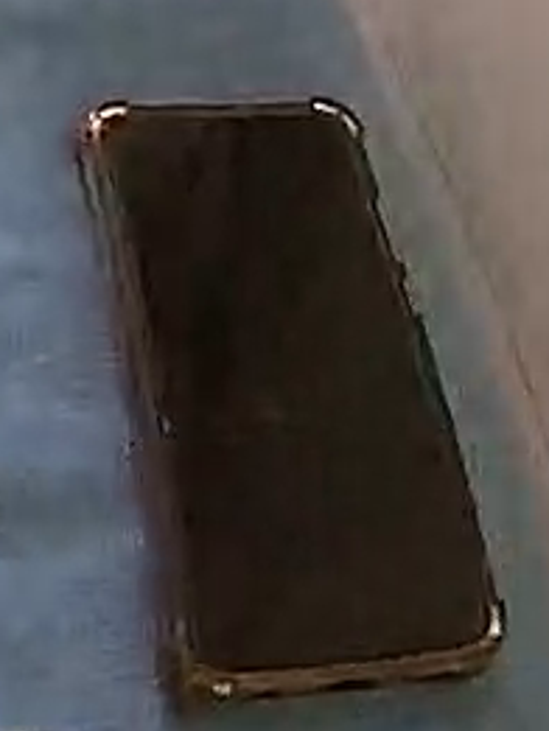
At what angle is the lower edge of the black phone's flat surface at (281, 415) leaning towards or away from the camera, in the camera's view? towards by 36 degrees
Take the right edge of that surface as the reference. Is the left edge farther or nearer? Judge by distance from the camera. nearer
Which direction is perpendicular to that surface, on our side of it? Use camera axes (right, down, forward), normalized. (0.27, -0.59, -0.76)
